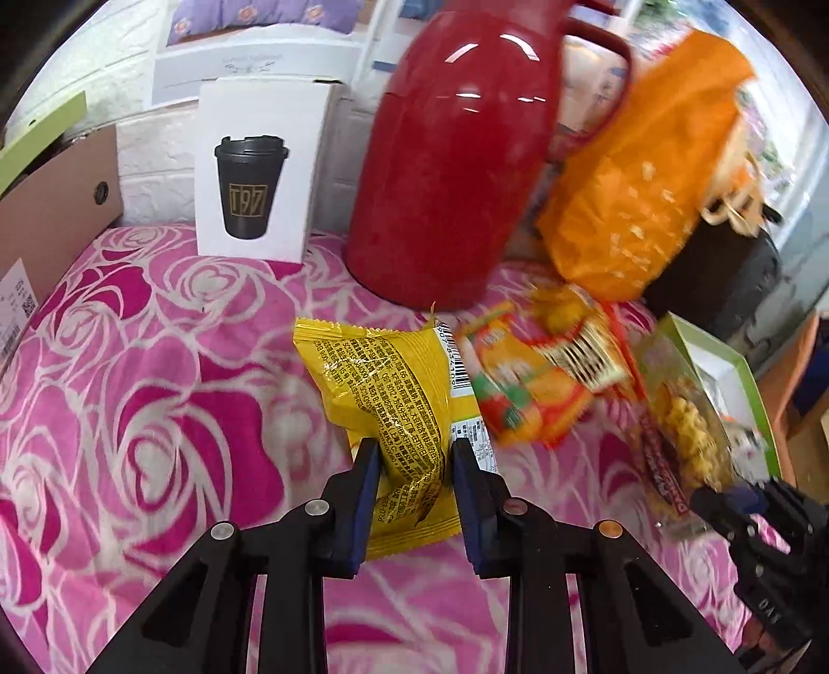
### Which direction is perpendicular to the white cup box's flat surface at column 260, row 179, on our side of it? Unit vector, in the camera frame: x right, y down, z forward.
(0.13, 0.70, -0.70)

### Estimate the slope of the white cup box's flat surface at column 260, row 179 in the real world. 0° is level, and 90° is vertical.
83 deg

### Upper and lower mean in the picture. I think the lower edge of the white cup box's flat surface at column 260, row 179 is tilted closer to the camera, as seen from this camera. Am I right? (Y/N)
N

